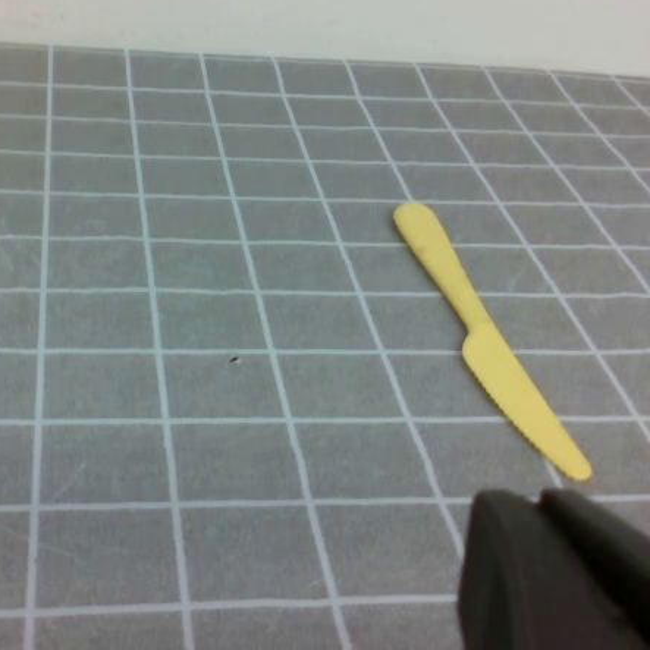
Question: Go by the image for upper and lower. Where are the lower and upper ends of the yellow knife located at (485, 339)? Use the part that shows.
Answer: (569, 486) and (406, 202)

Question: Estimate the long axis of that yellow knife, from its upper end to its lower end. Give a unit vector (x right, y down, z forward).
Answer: [0.28, 0.71, -0.65]

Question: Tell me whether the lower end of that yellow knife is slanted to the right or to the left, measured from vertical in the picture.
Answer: Right

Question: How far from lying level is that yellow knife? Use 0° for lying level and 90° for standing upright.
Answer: 2°

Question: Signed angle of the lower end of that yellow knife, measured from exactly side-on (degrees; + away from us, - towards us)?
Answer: -37

